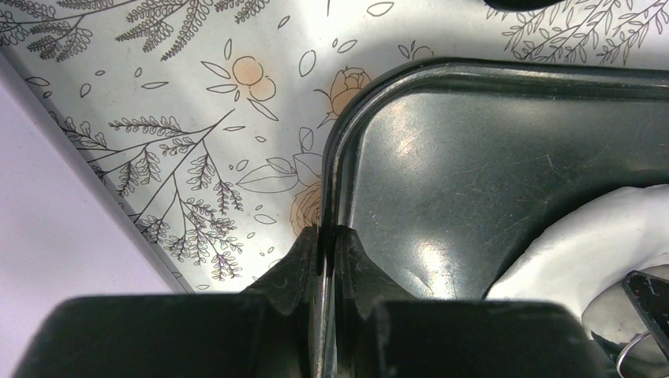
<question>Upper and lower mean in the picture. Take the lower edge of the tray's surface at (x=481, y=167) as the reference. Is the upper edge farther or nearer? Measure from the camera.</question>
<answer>Nearer</answer>
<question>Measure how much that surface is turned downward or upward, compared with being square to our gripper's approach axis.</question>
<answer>18 deg up</answer>
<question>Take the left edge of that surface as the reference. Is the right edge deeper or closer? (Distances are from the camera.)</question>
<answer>Deeper</answer>
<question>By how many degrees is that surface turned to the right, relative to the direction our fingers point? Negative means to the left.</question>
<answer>5</answer>
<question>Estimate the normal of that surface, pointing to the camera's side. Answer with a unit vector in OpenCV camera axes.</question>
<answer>[0.08, 0.51, -0.85]</answer>
